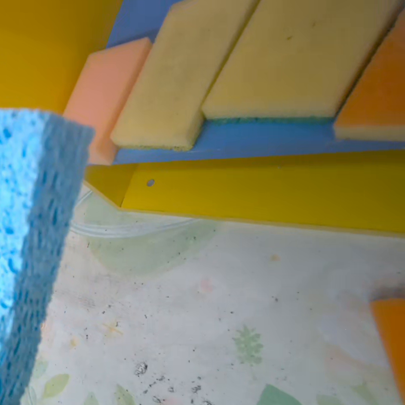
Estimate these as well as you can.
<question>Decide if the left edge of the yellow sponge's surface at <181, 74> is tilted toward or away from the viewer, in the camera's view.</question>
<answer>Away from the viewer.</answer>
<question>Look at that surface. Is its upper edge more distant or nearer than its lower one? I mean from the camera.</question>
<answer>More distant.</answer>
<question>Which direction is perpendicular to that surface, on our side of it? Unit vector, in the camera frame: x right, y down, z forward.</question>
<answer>[-0.31, -0.40, -0.86]</answer>
